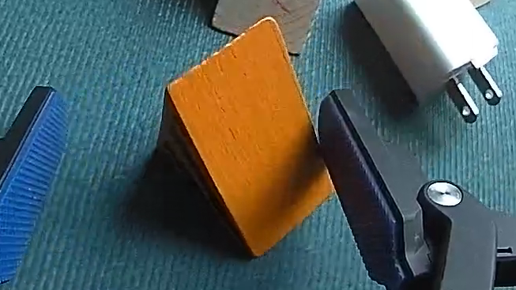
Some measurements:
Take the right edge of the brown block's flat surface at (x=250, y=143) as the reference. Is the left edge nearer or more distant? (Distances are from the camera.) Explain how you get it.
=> Normal (right, down, forward): (0.56, 0.31, -0.77)
Result: Nearer.
